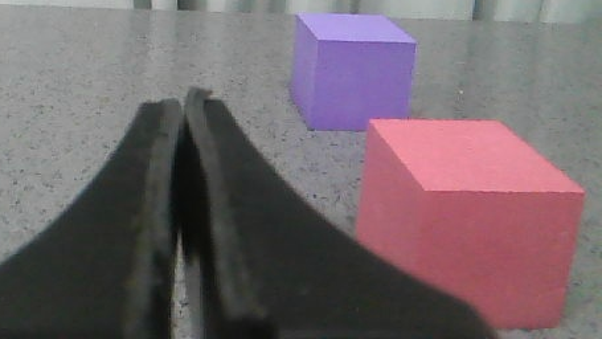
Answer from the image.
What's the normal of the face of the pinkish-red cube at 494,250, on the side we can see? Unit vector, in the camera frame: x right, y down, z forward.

(0.20, 0.49, -0.85)

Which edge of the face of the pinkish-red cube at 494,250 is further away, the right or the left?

The right edge.

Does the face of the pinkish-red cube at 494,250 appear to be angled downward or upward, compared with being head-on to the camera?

Downward.

